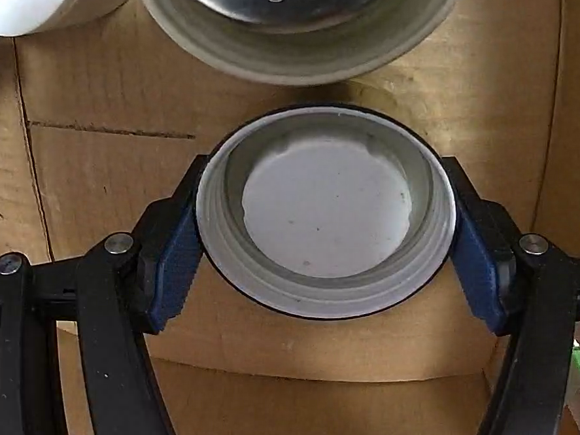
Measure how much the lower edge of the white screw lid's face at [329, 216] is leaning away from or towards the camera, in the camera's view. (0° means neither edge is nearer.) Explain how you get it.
Normal (right, down, forward): [-0.09, 0.46, -0.88]
Result: 28 degrees away
